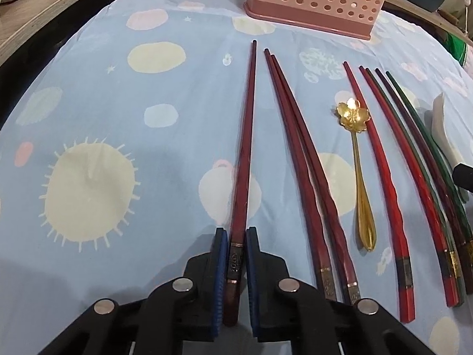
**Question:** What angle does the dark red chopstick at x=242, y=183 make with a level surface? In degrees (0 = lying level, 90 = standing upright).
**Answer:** 1°

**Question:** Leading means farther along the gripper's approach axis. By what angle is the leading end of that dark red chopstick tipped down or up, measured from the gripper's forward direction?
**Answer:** 39° up

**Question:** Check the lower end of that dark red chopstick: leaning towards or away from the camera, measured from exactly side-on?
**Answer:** towards the camera

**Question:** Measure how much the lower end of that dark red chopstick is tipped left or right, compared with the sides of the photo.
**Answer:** 5° left

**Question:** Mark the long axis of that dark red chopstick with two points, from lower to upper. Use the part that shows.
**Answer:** x=228, y=326 and x=254, y=40

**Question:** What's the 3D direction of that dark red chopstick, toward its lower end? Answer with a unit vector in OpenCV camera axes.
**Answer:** x=-0.09, y=0.83, z=-0.55

